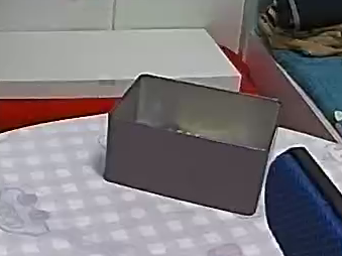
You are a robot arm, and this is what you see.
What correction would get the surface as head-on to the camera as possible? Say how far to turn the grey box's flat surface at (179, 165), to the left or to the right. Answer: Turn it right by 18°.
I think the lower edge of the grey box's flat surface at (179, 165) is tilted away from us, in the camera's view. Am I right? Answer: Yes.
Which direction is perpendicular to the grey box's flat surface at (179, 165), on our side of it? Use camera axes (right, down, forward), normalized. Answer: (-0.28, 0.46, -0.84)
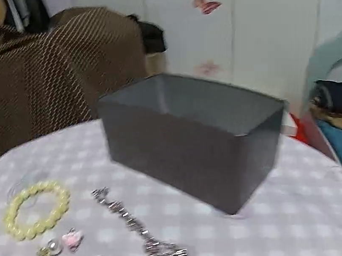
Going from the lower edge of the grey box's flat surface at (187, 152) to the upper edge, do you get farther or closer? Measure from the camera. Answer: Closer.
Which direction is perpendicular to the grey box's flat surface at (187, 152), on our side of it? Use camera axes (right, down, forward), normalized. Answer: (-0.61, 0.38, -0.69)
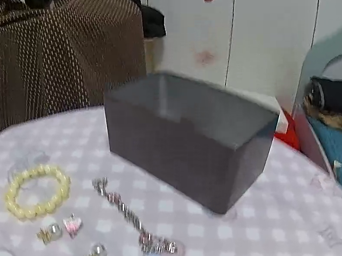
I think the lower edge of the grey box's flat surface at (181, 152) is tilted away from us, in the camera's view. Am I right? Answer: Yes.
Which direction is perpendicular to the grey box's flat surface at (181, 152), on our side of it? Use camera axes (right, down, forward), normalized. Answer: (-0.62, 0.36, -0.69)
